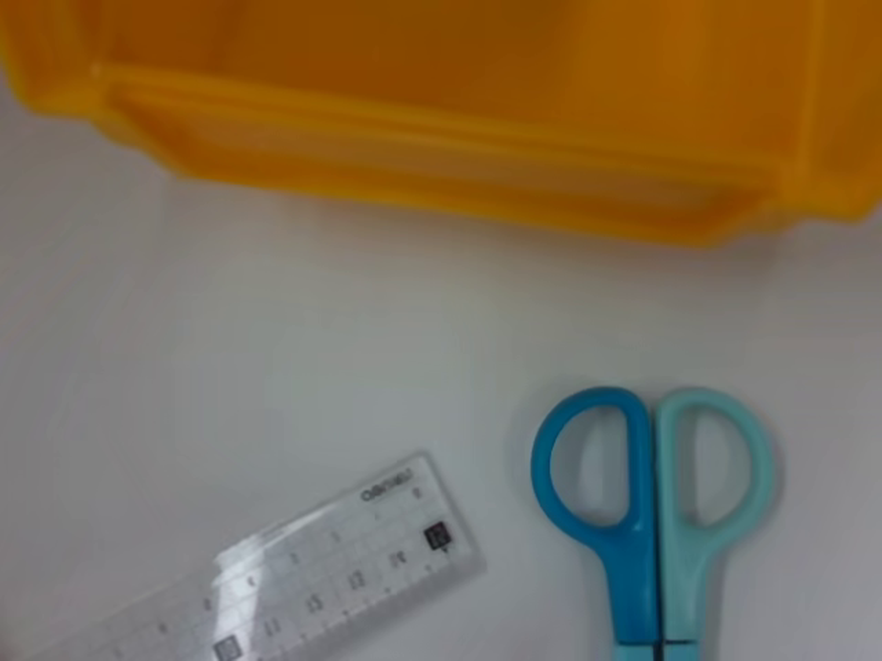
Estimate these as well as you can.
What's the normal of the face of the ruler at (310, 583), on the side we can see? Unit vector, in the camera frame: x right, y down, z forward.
(0.00, -0.15, -0.99)

